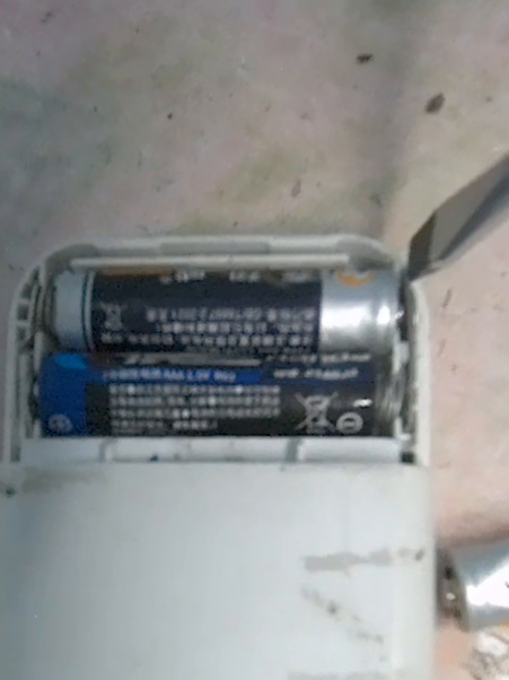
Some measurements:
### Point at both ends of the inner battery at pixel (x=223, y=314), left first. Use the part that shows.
(x=49, y=312) and (x=400, y=315)

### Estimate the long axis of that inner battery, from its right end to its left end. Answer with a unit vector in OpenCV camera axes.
[-1.00, -0.02, -0.01]

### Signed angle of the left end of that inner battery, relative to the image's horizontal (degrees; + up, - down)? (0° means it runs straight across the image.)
0

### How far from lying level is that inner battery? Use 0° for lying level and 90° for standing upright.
5°.

